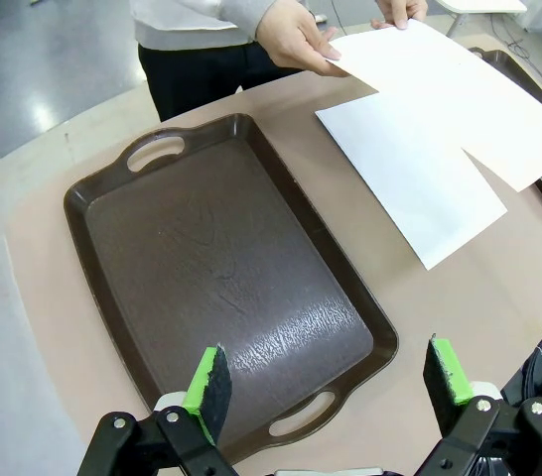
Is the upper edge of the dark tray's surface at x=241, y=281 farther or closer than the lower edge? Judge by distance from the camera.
Farther

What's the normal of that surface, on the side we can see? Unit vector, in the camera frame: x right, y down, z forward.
(0.09, -0.37, -0.93)

